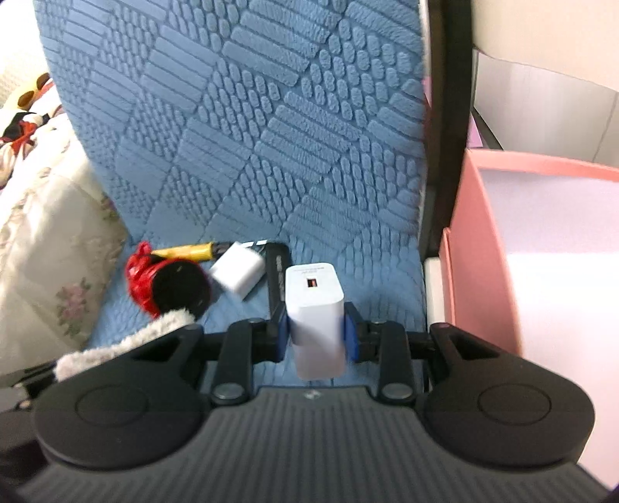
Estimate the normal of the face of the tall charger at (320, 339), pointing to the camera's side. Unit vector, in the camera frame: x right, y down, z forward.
(0.06, 0.36, -0.93)
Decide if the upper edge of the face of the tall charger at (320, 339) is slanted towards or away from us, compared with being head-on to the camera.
towards
